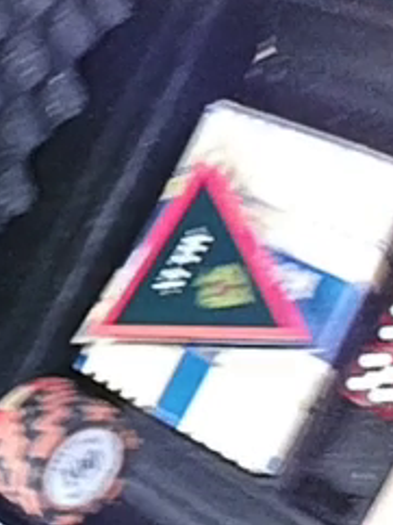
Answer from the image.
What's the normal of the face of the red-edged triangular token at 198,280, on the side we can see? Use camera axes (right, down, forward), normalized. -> (-0.32, -0.27, -0.91)
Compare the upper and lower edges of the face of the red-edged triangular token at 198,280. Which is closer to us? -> The lower edge.
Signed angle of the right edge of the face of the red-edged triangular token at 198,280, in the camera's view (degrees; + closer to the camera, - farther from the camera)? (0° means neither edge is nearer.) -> 19
